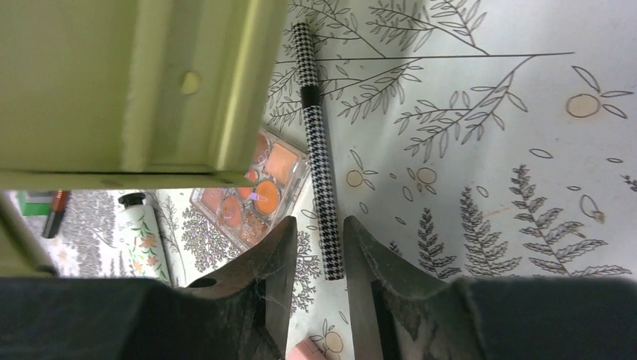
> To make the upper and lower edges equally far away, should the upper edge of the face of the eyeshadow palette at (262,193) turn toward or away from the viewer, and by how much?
turn it 4 deg away from the viewer
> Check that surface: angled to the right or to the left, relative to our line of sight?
left
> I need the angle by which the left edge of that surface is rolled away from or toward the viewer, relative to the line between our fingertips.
33 deg away
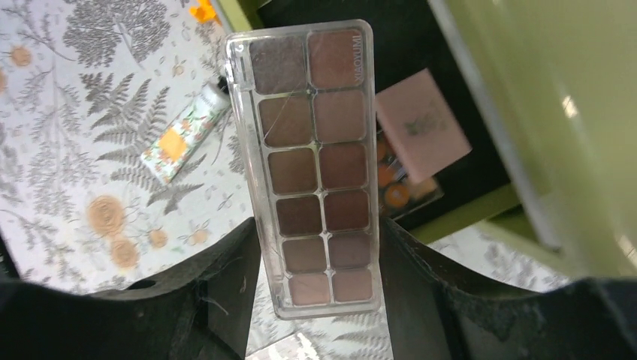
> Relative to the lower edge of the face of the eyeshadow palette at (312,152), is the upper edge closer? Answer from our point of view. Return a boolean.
true
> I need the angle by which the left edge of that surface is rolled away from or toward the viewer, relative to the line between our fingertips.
1 deg toward
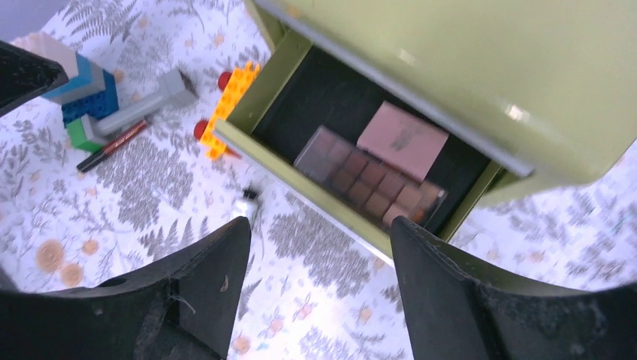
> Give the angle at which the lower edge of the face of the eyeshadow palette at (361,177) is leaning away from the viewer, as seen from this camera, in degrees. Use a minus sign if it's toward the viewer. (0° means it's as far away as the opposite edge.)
-12
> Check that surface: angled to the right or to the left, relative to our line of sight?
left
